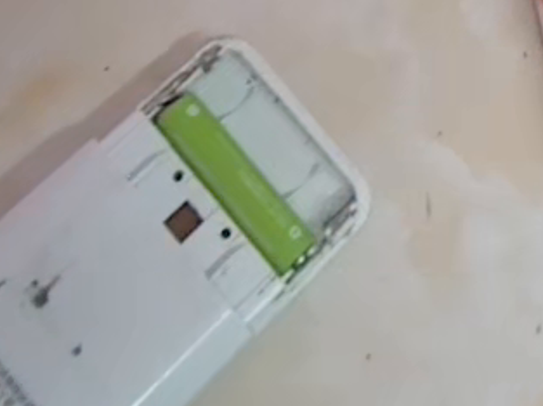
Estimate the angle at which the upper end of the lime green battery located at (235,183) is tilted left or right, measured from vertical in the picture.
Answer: left by 40 deg
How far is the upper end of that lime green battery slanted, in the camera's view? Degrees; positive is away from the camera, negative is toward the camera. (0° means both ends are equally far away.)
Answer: 9
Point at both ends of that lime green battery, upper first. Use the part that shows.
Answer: (169,103) and (302,263)
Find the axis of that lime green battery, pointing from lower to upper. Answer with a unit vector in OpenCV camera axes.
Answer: x=-0.67, y=-0.73, z=0.12
